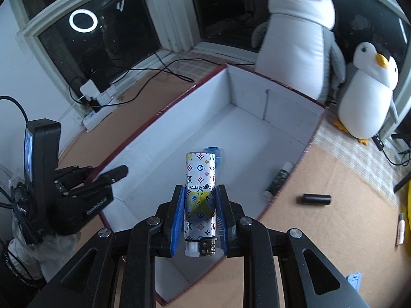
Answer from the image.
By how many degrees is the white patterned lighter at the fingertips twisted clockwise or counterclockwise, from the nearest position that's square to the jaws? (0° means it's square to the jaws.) Counterclockwise by 1 degree.
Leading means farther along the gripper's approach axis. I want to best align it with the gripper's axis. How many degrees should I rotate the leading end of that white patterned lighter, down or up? Turn it down by 51 degrees.
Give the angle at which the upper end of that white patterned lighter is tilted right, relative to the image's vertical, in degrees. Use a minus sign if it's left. -1
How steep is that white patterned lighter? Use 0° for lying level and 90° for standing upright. 8 degrees.
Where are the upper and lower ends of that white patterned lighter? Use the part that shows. (199, 152) and (201, 256)
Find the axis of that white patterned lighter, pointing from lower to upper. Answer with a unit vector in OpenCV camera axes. [-0.03, -0.93, 0.38]
